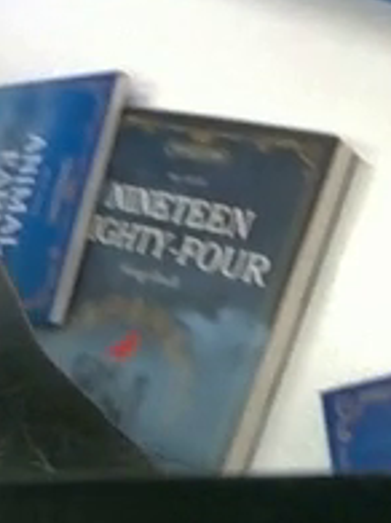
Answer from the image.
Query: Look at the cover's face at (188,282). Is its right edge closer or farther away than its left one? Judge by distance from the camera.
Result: Closer
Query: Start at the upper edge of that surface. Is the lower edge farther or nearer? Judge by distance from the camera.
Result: Nearer
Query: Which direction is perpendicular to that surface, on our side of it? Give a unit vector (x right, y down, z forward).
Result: [-0.49, -0.32, -0.81]
